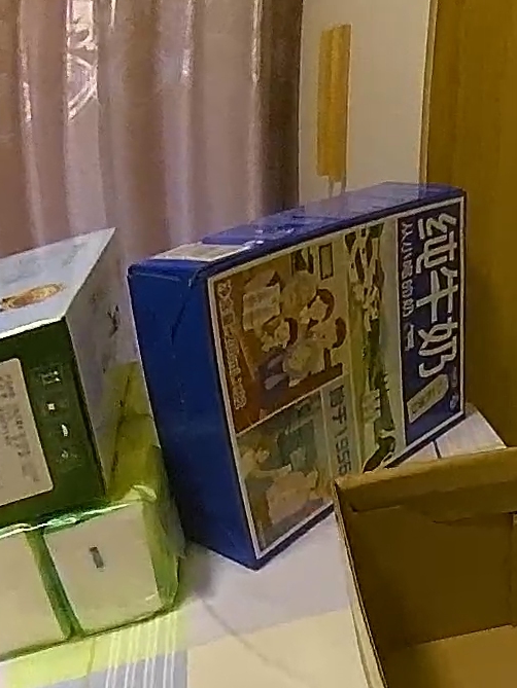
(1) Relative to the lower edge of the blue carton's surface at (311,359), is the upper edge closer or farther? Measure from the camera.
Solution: Closer
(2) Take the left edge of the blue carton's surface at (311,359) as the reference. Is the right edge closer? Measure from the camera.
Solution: No
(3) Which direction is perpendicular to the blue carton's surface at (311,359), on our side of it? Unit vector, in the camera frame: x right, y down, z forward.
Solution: [0.65, 0.14, -0.74]
